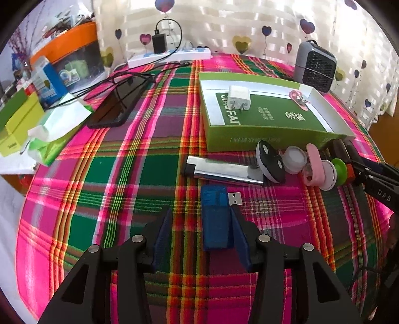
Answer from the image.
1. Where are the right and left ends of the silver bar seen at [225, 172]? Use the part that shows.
[264, 180] and [186, 164]
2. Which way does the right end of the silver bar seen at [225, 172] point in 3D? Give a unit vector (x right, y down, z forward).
x=0.98, y=0.19, z=-0.08
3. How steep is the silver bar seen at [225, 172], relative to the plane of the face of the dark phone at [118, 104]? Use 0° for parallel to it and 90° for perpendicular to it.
2°
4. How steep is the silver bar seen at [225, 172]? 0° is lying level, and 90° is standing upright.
3°
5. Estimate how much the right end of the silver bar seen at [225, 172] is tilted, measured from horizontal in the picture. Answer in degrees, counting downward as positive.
11
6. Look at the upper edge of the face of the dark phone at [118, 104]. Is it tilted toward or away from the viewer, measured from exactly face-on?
Away
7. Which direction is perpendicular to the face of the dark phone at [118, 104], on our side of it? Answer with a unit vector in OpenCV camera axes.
x=0.00, y=-0.58, z=-0.82
